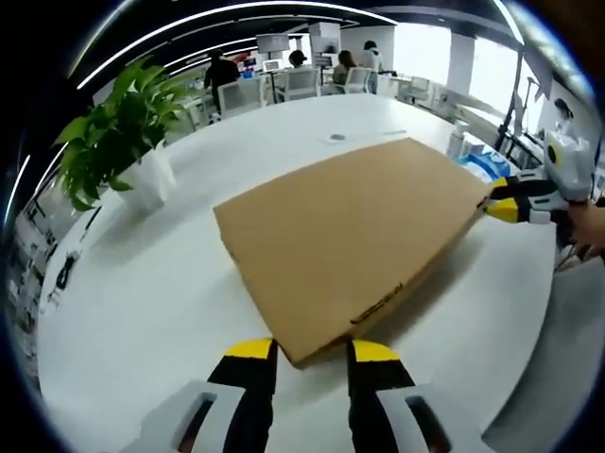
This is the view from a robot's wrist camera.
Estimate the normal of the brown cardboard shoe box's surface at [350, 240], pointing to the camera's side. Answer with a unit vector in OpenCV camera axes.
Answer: x=-0.11, y=-0.68, z=-0.72
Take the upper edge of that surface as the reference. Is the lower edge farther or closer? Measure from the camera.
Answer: Closer.
